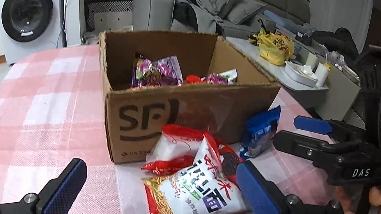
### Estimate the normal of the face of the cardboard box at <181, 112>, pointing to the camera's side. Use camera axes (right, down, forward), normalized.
[0.38, 0.64, -0.67]

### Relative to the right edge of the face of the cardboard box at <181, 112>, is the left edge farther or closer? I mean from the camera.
closer

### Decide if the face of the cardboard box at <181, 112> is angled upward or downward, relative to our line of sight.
down

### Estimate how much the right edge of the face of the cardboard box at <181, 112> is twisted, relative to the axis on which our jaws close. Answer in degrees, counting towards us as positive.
-15

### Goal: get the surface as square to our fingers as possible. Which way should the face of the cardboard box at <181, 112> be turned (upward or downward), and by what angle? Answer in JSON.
{"turn": "up", "degrees": 26}

